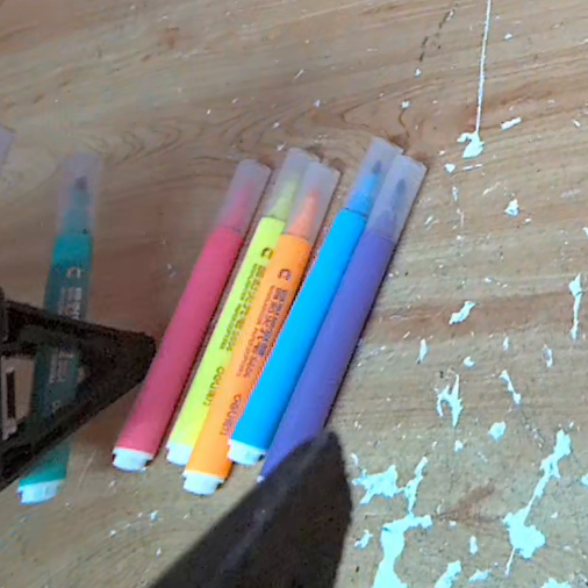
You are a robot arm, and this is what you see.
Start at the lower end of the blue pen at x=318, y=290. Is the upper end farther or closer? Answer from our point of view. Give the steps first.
Ends: upper x=386, y=141; lower x=238, y=464
Axis, lower to upper (right, down, forward): [0.39, -0.91, 0.16]
Result: Farther
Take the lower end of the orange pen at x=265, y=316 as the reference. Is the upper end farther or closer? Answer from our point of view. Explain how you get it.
Ends: upper x=328, y=166; lower x=191, y=493
Axis, lower to upper (right, down, forward): [0.32, -0.91, 0.27]
Result: Farther
